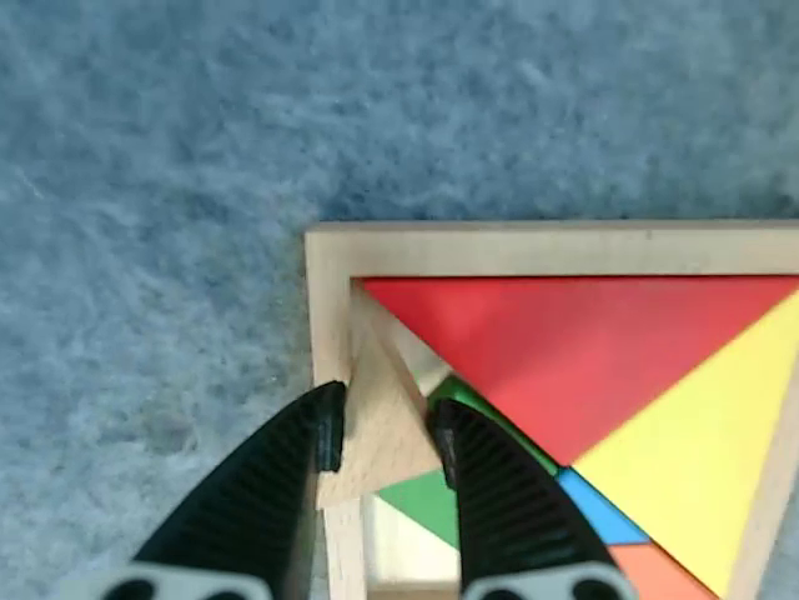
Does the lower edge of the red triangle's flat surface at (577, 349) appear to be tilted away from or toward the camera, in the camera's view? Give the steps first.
Normal (right, down, forward): (0.02, 0.37, -0.93)
Result: Away from the camera.

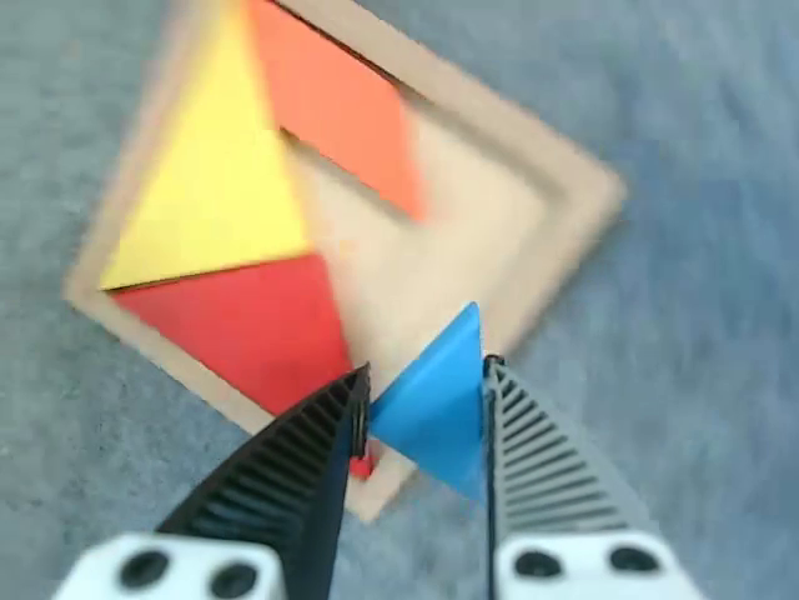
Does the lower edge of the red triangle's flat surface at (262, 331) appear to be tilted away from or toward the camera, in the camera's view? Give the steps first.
Normal (right, down, forward): (-0.20, 0.22, -0.96)
Result: Away from the camera.

